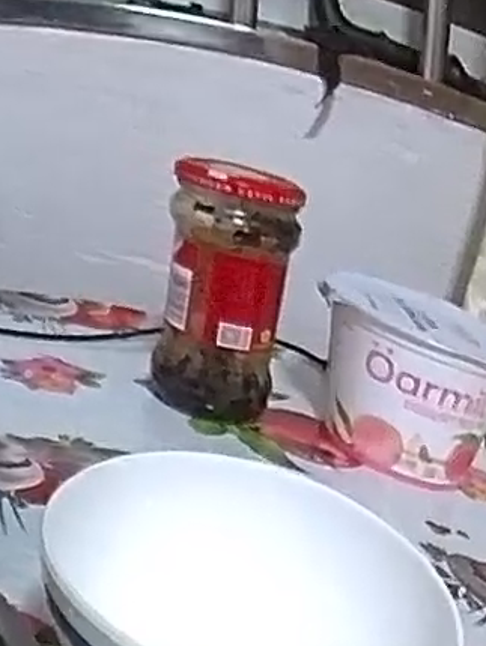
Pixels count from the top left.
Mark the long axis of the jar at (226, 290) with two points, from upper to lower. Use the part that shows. (242, 165) and (204, 417)
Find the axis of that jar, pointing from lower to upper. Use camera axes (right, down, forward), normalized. [0.21, -0.94, -0.28]
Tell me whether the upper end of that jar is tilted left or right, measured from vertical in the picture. Right
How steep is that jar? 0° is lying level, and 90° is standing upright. 89°
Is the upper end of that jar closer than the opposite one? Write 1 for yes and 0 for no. 1
